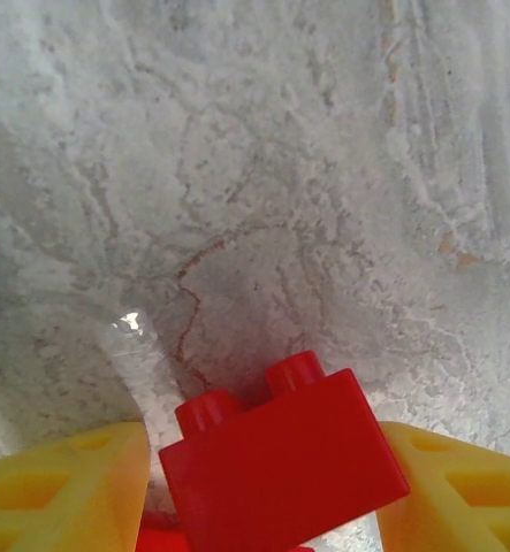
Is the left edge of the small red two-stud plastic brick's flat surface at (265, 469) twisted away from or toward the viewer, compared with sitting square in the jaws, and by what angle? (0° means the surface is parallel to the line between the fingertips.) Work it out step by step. Normal (right, down, forward): (-0.05, -0.35, -0.94)
Line between the fingertips: (1.00, 0.00, -0.01)
Result: away by 3 degrees
